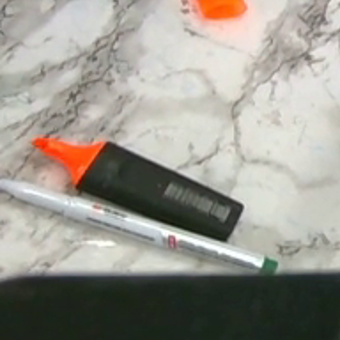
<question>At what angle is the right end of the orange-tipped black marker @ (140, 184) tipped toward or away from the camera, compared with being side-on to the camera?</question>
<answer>Toward by 3°.</answer>
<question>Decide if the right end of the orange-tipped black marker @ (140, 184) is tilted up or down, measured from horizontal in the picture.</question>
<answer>Down.</answer>
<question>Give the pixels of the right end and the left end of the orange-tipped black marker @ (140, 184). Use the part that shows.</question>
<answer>(233, 225) and (35, 139)</answer>
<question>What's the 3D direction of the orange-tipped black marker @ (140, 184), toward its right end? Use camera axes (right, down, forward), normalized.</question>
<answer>x=0.88, y=0.47, z=-0.03</answer>
